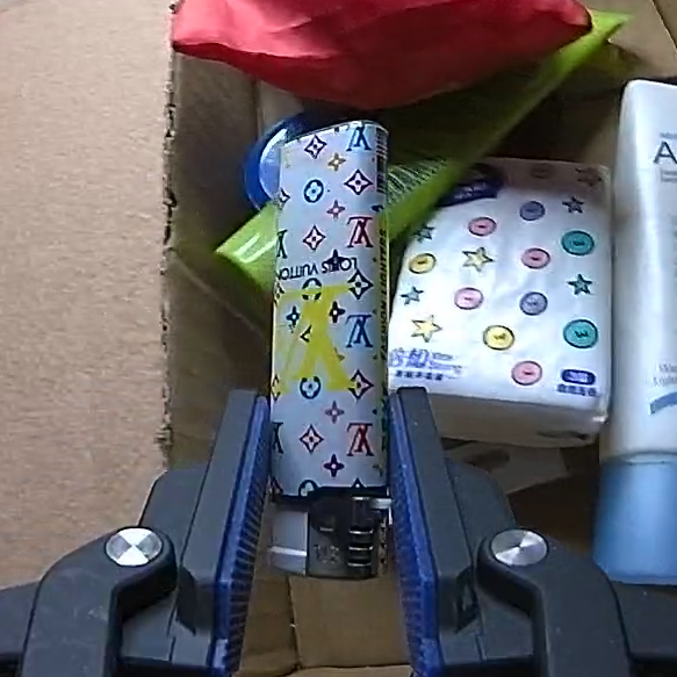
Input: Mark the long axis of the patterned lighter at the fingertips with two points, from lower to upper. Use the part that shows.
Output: (324,577) and (336,120)
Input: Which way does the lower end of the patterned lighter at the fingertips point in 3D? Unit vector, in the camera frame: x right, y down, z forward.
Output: (-0.02, 0.97, -0.23)
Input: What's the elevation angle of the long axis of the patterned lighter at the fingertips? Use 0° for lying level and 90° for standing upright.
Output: 6 degrees
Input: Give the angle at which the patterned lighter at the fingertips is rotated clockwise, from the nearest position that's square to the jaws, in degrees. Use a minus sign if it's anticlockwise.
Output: 2
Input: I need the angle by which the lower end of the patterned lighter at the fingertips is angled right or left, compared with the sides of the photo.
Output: left by 1 degree
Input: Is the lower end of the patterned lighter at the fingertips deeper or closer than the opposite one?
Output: closer
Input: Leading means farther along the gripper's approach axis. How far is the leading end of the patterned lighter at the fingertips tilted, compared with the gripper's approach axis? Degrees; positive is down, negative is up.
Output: -53
